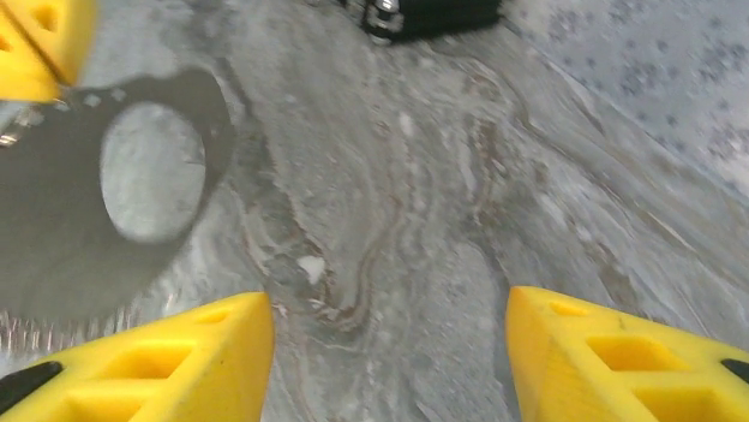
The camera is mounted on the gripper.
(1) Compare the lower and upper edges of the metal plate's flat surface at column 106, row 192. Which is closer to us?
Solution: Lower
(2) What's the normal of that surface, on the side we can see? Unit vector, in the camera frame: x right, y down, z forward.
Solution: [0.18, -0.58, -0.79]
